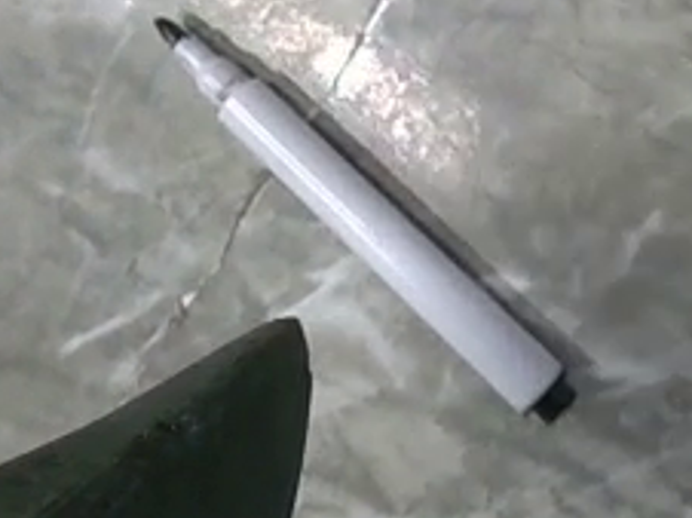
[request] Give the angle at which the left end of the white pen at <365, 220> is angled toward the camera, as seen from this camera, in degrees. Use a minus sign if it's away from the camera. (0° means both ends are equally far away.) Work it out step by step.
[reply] Ends: left <157, 20>; right <564, 410>
Axis, right to left (right, down, forward): [-0.71, -0.69, 0.12]
Result: -8
